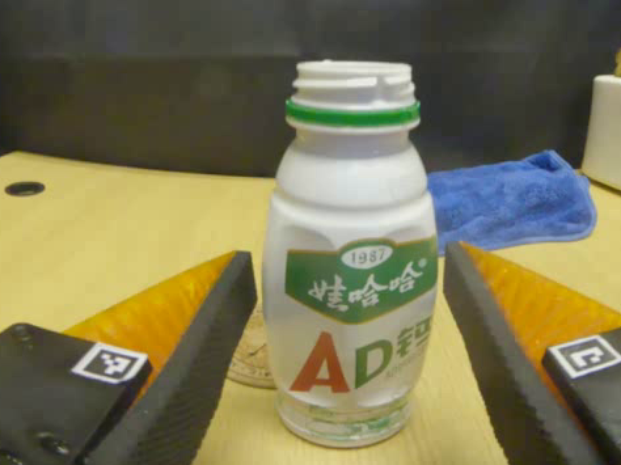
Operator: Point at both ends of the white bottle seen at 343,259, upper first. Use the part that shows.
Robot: 355,61 and 330,445
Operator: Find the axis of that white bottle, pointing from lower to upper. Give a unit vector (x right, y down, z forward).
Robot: [0.04, -0.92, -0.38]
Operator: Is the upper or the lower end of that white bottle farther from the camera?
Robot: The lower end
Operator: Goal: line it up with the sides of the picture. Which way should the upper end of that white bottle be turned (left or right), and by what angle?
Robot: Turn it left by 4 degrees
